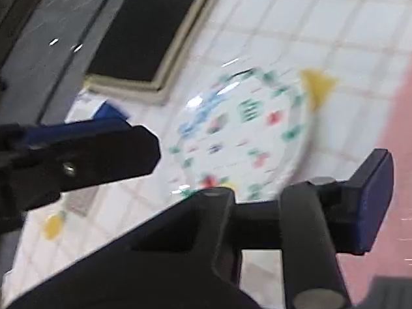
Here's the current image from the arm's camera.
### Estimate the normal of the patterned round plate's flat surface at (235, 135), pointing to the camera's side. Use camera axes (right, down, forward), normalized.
[-0.64, -0.38, -0.66]

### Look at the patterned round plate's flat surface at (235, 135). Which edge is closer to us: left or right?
the right edge

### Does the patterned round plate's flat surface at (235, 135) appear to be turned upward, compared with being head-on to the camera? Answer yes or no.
yes

